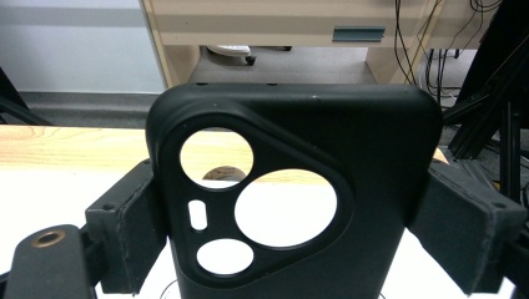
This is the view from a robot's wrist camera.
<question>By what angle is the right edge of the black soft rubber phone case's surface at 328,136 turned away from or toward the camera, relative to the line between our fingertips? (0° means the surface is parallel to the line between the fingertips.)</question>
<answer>Away by 4°</answer>
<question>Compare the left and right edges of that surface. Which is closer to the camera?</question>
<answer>Left</answer>
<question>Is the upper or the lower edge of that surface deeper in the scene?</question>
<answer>Lower</answer>
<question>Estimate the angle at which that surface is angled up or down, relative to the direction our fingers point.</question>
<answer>Down by 5°</answer>
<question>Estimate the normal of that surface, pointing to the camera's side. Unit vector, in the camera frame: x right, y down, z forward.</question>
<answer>x=0.08, y=0.40, z=-0.91</answer>
